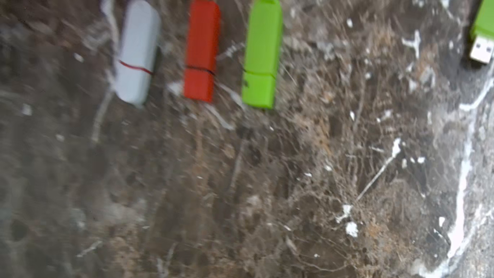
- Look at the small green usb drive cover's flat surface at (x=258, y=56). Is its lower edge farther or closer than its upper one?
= closer
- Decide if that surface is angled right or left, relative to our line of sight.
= left
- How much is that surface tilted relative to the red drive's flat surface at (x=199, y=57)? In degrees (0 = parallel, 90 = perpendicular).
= 1°
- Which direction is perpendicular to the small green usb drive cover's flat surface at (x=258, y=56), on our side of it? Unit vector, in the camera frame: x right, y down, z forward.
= (-0.42, -0.14, -0.90)
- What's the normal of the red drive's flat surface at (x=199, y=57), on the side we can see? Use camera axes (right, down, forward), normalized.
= (-0.41, -0.13, -0.90)
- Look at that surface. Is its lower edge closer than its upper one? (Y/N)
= Y
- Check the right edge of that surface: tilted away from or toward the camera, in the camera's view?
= toward
